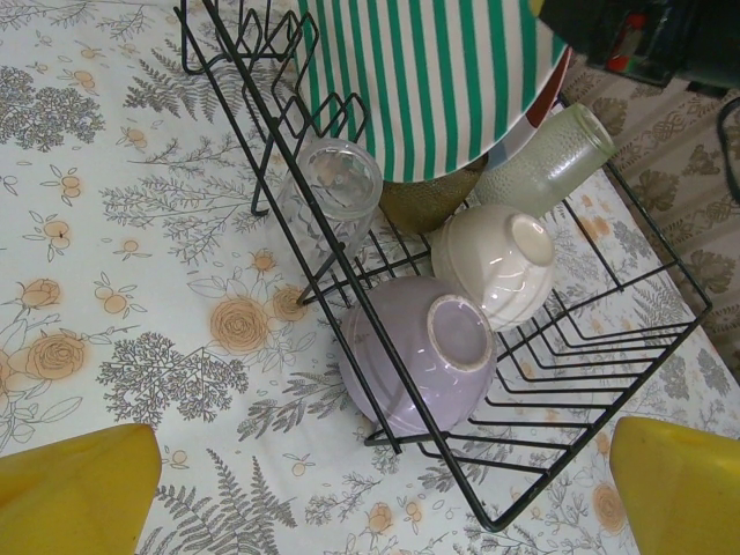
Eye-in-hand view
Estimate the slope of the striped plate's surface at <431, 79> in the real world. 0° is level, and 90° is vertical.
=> 86°
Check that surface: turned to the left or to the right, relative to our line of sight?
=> Left
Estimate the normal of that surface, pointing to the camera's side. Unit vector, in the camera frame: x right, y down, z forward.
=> [-0.71, 0.27, -0.65]
